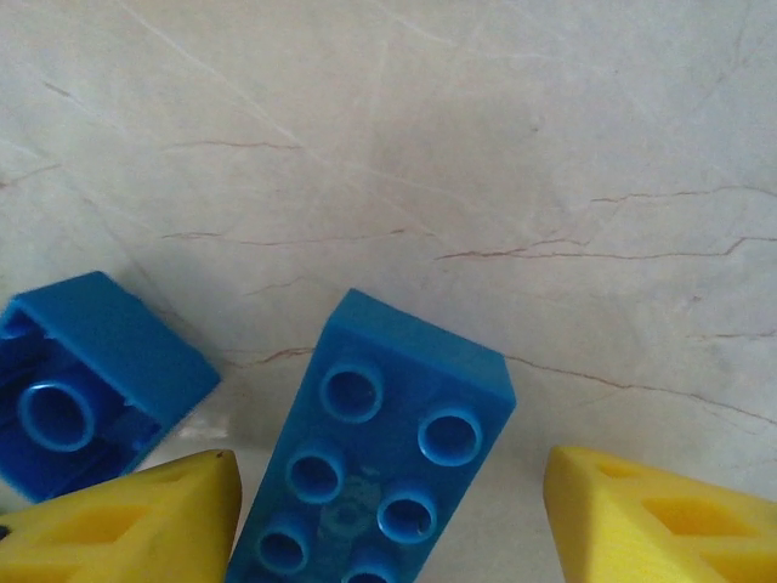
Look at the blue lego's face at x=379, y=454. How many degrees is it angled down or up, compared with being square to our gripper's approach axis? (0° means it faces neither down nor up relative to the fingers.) 12° up
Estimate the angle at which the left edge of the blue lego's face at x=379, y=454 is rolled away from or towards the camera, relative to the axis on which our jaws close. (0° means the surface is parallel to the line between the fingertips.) 6° away
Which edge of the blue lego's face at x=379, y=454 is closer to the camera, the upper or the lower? upper
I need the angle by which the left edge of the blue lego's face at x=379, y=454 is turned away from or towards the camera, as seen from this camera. 8° away
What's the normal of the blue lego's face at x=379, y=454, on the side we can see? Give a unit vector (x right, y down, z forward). (-0.10, 0.23, -0.97)
